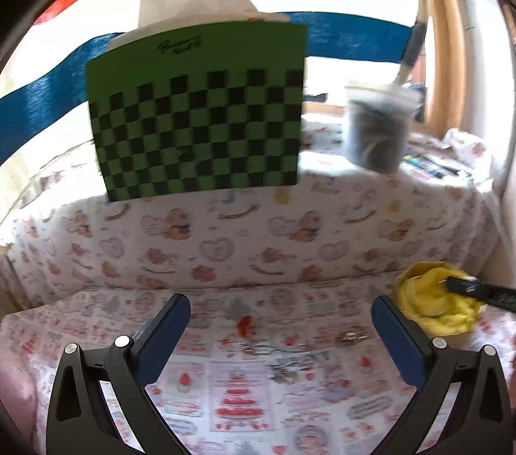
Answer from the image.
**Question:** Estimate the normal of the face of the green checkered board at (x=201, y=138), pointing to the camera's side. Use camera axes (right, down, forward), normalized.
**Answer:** x=0.08, y=0.59, z=-0.80

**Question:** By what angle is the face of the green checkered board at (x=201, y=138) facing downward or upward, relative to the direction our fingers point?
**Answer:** downward by 23 deg

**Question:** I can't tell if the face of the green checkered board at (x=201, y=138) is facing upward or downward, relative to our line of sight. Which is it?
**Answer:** downward

